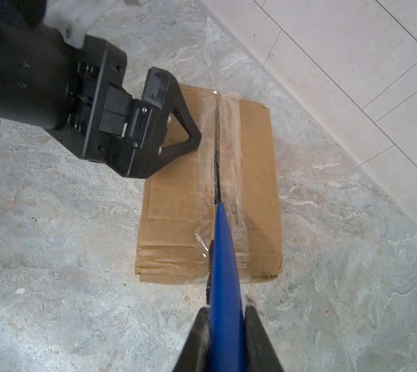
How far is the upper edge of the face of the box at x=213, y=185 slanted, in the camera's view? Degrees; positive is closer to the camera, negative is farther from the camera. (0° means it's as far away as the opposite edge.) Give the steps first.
Normal (right, down, forward): x=0.23, y=-0.39, z=-0.89
Result: -24
